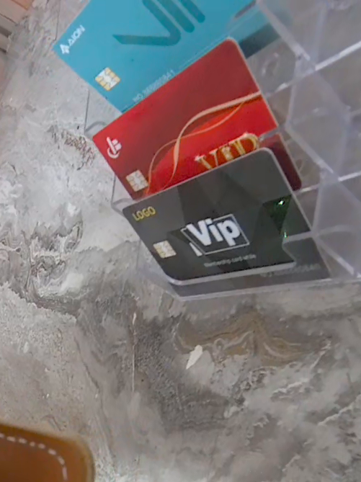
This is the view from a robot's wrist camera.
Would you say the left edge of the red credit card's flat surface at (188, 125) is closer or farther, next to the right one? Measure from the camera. farther
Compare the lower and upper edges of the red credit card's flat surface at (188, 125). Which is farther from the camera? the lower edge
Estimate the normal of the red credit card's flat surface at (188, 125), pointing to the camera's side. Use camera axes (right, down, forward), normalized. (-0.52, 0.64, -0.57)
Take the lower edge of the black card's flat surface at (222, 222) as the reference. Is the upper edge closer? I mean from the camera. yes
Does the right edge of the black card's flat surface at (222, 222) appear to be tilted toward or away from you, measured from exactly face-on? toward me
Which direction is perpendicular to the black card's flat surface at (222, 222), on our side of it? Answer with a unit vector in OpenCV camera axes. (-0.50, 0.65, -0.56)
